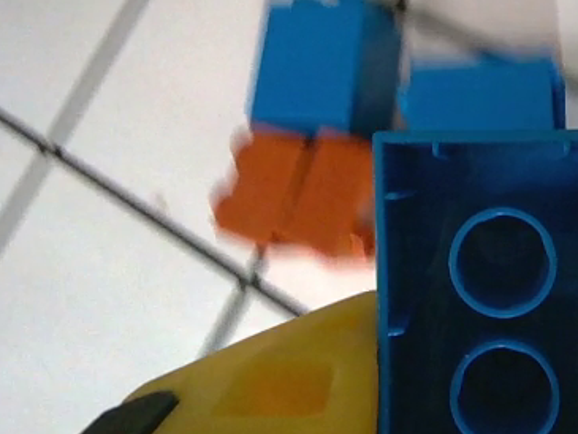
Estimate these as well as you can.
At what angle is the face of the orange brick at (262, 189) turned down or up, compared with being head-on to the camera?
up by 9°
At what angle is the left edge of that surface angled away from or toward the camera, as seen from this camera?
away by 33°
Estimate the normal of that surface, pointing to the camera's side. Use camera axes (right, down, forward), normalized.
[-0.51, -0.09, -0.86]
